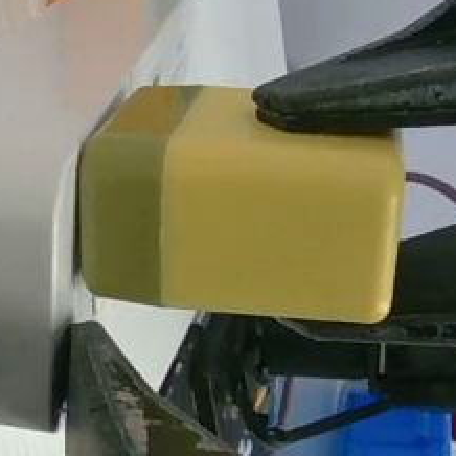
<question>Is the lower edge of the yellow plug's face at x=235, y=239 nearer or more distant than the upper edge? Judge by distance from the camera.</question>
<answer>More distant.</answer>
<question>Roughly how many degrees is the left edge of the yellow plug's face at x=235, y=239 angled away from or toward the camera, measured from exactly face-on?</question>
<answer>Away by 4 degrees.</answer>
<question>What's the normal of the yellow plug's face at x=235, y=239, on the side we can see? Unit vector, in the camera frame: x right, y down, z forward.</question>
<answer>[-0.08, 0.32, -0.94]</answer>
